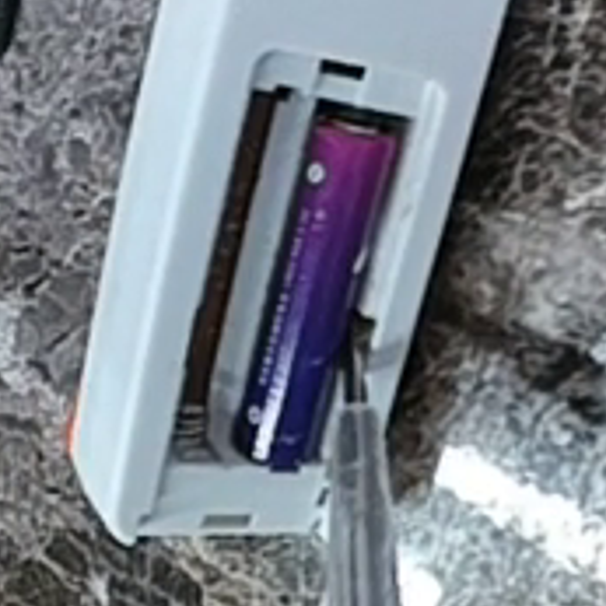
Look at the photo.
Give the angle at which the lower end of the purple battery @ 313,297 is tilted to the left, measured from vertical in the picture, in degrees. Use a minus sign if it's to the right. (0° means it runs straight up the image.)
15
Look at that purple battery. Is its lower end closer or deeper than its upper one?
deeper
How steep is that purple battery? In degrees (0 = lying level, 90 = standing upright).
1°
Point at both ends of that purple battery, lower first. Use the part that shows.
268,468 and 360,127
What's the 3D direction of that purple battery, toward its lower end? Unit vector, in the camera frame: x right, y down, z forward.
(-0.25, 0.92, 0.30)
